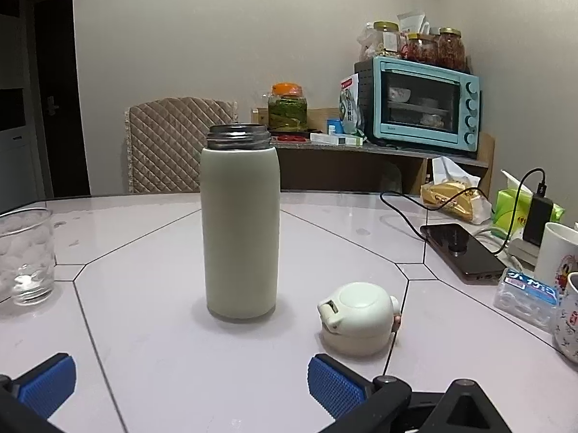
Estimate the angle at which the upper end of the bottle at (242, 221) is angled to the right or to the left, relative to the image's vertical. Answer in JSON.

{"direction": "left", "degrees": 1}

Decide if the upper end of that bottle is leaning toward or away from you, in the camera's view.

toward

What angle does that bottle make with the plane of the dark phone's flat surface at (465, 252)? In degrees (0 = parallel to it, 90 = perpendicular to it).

84°

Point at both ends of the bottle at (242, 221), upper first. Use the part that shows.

(238, 124) and (243, 319)

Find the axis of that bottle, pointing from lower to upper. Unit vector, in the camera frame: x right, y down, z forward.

[0.03, -0.96, -0.29]

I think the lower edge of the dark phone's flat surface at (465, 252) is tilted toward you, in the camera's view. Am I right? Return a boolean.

true

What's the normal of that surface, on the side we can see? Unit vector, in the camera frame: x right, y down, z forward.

[-0.05, -0.94, -0.34]

